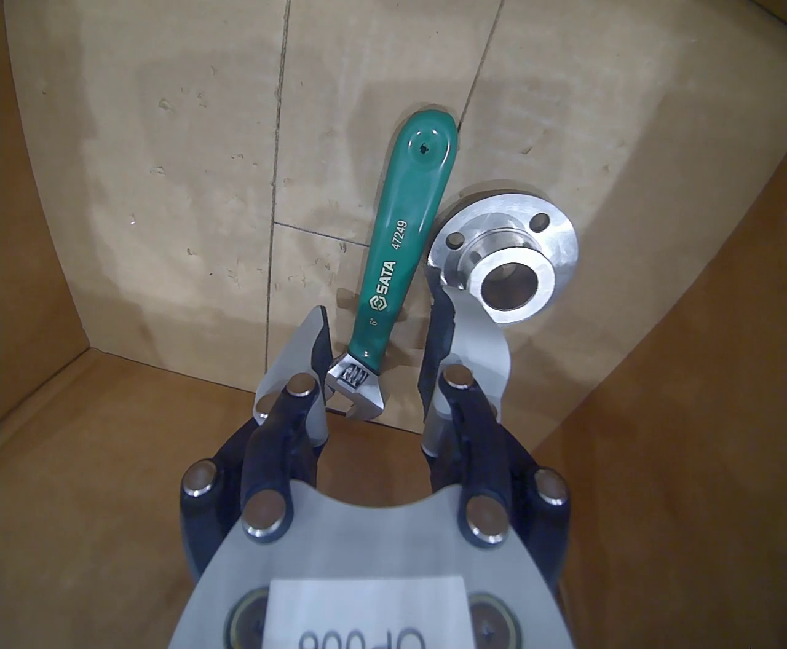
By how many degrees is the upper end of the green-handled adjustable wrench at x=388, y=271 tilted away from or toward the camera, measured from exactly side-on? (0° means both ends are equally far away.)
33° toward
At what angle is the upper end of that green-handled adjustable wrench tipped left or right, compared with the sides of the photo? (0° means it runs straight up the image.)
17° right
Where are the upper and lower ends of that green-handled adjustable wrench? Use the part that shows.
x=436, y=109 and x=344, y=416
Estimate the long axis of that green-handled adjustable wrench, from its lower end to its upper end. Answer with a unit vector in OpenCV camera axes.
[0.27, -0.77, -0.57]
